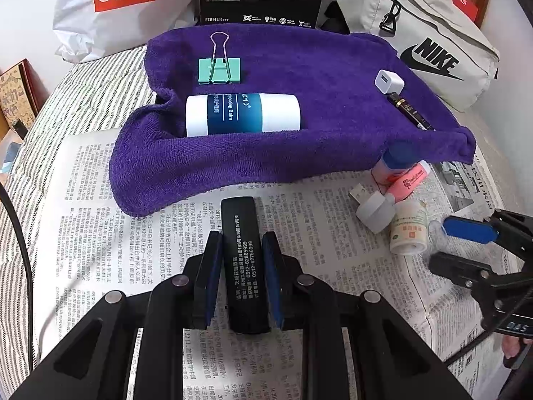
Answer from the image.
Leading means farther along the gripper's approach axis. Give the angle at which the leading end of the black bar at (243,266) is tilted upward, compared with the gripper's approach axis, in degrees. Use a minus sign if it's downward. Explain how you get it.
Ends: upper (237,197); lower (249,335)
Axis, lower to upper (right, down, forward): [-0.13, -0.91, 0.40]
Fingers: [-0.12, -0.34, 0.93]
Result: 45
